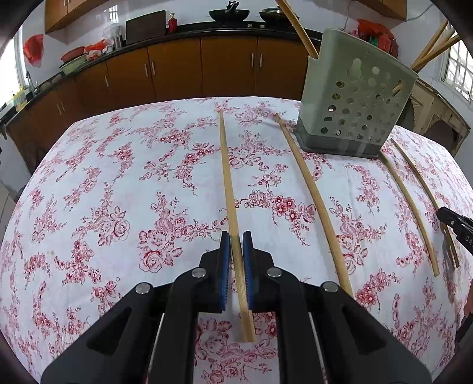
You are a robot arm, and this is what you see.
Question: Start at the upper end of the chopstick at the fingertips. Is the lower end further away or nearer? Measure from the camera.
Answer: nearer

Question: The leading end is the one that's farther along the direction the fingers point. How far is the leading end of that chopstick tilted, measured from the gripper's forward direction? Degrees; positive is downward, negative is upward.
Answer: -35

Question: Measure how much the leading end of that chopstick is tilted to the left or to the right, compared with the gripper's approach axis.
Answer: left by 8°

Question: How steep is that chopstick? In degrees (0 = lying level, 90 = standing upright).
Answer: 1°

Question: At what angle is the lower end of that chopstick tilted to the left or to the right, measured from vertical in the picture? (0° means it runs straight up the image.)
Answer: right by 7°

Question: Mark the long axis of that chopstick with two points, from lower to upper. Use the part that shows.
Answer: (249, 342) and (219, 109)

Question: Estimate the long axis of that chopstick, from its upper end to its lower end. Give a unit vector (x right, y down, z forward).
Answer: [0.12, 0.77, -0.63]

